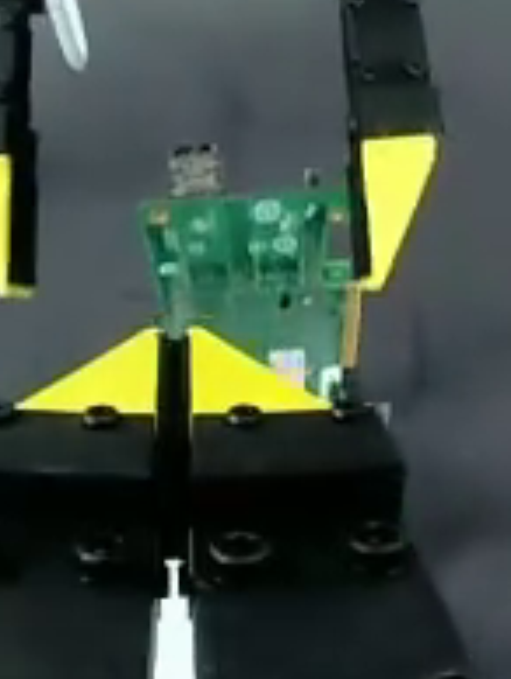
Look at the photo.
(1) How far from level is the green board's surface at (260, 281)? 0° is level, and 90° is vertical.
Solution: 89 degrees
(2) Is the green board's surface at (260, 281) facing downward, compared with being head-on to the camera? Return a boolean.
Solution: true
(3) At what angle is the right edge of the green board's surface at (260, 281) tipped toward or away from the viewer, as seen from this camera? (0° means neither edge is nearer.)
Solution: away by 6 degrees
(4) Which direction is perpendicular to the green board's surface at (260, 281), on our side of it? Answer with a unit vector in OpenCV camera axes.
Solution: [0.06, 0.81, -0.58]
